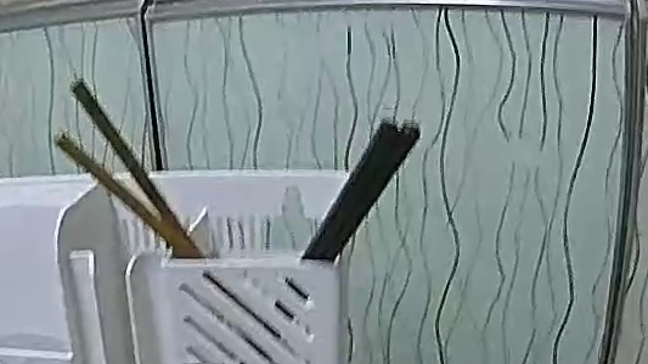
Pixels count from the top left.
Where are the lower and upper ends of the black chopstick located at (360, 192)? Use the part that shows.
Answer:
(314, 265) and (405, 119)
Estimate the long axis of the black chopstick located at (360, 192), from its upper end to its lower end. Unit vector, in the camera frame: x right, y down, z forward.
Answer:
(-0.36, 0.64, 0.68)
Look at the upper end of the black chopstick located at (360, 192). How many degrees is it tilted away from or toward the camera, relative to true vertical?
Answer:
Toward by 30°.
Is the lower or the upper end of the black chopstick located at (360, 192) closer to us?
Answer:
Upper.
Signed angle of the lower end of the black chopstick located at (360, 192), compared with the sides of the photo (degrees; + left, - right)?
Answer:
32
